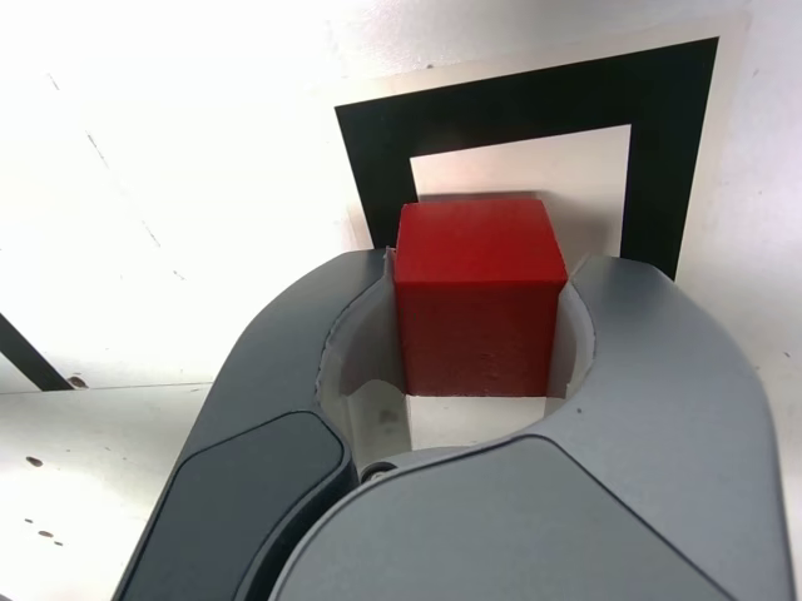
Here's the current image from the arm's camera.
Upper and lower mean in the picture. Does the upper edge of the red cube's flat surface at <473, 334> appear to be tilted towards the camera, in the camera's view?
yep
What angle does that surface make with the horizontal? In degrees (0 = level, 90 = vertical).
8 degrees
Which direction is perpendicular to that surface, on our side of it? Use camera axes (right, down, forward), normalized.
x=-0.09, y=0.54, z=-0.84
